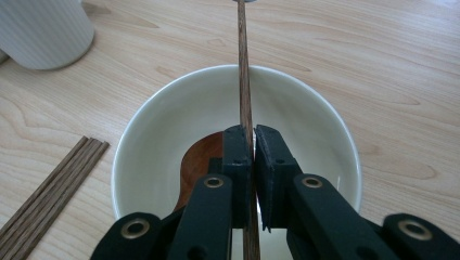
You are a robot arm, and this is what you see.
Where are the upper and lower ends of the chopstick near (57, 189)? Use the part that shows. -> (98, 137) and (1, 258)
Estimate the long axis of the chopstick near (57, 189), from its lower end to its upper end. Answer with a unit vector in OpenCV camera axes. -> [0.42, -0.81, 0.41]
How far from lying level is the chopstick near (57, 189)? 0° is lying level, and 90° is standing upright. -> 0°
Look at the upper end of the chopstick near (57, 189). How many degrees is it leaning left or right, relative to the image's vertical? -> right by 39°
